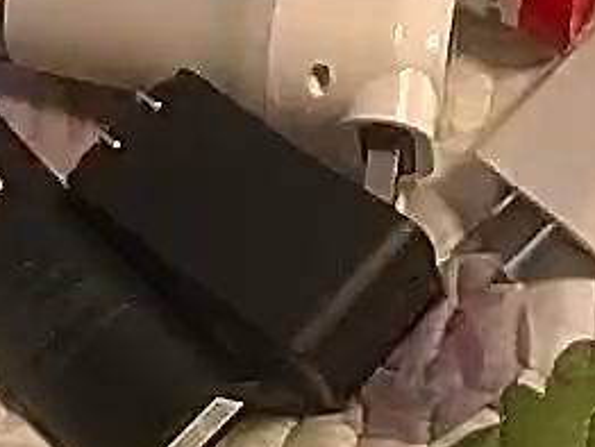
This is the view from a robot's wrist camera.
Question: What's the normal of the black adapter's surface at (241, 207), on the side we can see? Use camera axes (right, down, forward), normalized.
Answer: [-0.15, -0.42, -0.89]

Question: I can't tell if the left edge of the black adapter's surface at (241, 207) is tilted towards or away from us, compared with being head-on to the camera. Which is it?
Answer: away

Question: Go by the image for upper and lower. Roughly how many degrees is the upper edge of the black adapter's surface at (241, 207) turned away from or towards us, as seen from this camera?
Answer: away by 26°

